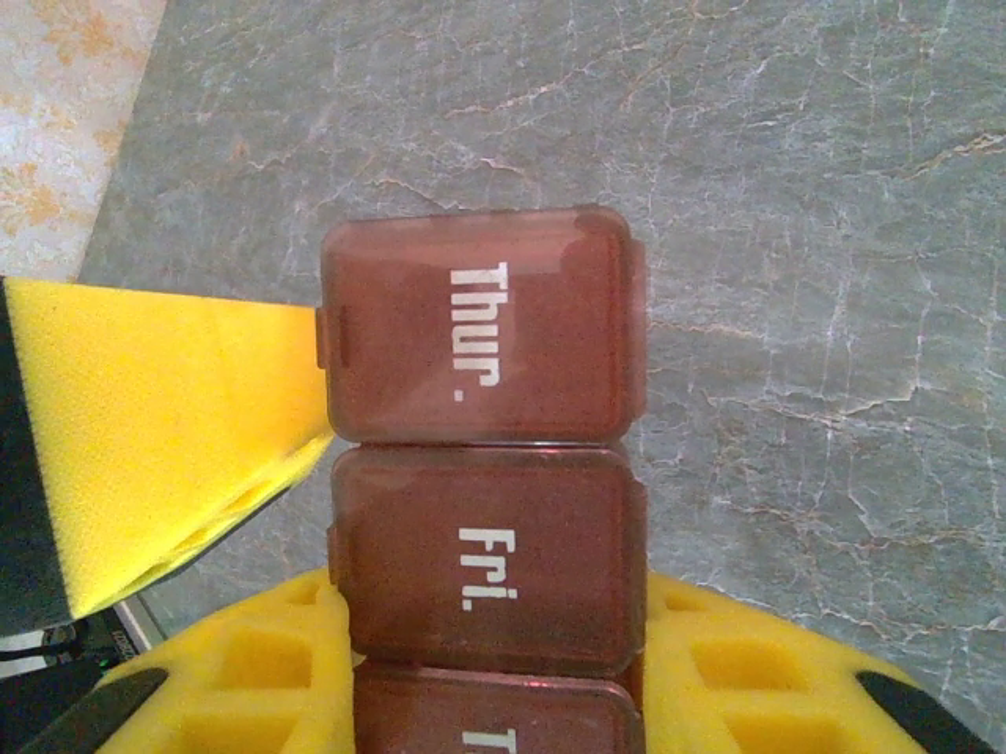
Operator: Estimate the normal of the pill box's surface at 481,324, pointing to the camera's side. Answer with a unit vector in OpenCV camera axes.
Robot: (-0.22, 0.06, -0.97)
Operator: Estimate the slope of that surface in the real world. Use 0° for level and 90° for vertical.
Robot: 24 degrees
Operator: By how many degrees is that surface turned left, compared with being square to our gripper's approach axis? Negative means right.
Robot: 13
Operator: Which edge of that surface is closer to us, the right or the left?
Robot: the right edge
